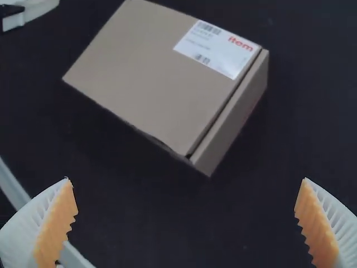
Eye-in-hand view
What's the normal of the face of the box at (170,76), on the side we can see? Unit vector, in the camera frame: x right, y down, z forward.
x=-0.25, y=-0.29, z=-0.92
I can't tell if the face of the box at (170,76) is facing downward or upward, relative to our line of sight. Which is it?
upward
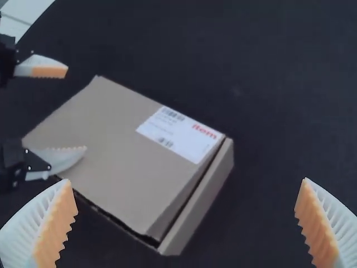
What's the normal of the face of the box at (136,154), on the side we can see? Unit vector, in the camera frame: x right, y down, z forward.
x=-0.19, y=-0.41, z=-0.89
